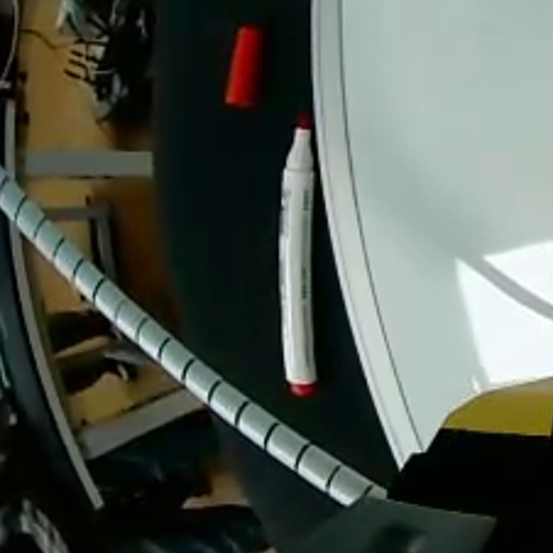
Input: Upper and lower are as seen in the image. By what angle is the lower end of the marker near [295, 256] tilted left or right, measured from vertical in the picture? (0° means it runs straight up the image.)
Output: 0°.
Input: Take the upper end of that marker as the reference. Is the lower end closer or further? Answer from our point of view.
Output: Further.
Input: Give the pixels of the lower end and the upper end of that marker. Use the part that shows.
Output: [303, 395] and [305, 118]
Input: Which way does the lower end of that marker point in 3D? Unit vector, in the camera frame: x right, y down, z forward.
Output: [-0.02, 0.96, 0.28]
